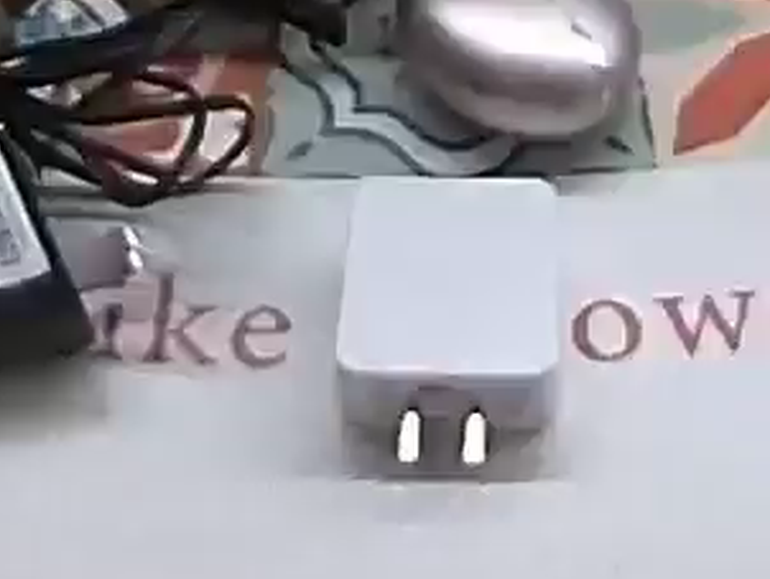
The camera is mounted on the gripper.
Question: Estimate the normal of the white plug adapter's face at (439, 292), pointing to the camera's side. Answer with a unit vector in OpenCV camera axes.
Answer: [-0.03, -0.61, -0.79]

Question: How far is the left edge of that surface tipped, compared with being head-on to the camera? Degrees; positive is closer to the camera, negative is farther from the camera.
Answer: 0

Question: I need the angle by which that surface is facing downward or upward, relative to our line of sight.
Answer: 37 deg upward

